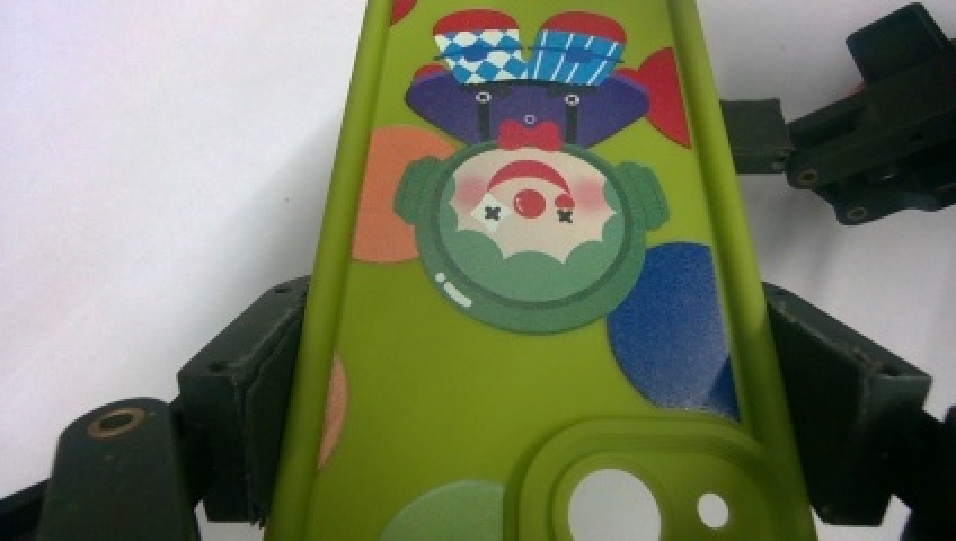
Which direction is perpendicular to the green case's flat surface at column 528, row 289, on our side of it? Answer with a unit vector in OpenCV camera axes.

[-0.02, -0.38, -0.92]

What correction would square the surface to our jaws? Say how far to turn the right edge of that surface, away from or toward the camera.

Turn it away from the camera by 1°

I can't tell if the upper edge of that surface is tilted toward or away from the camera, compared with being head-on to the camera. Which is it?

Away from the camera

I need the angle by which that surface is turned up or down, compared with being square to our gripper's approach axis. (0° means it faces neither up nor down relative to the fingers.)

Up by 40°

